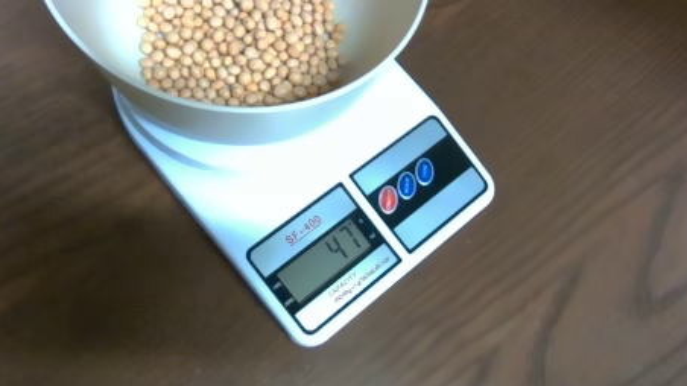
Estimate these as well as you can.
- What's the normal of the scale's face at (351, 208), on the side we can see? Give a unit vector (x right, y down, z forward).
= x=0.27, y=-0.28, z=-0.92
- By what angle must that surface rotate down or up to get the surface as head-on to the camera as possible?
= Turn it 15 degrees down
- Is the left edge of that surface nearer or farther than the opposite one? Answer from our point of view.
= Nearer
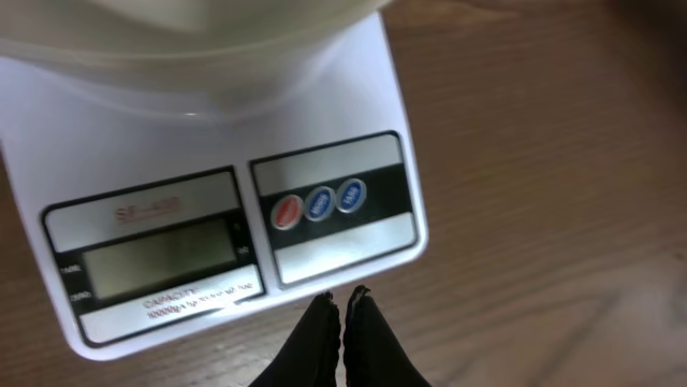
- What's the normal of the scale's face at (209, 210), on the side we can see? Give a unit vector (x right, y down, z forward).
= x=0.28, y=0.07, z=-0.96
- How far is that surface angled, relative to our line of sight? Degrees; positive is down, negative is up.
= 7
